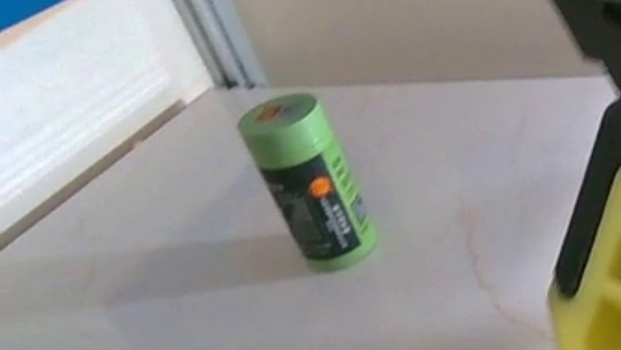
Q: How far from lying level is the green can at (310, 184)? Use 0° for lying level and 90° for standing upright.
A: 89 deg
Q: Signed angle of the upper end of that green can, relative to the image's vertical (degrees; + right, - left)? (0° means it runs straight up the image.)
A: -24
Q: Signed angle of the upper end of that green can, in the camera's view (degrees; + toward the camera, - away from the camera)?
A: 27
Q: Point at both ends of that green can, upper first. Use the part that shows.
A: (273, 98) and (346, 266)
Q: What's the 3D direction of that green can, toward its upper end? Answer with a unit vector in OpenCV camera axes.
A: x=-0.34, y=-0.83, z=-0.44
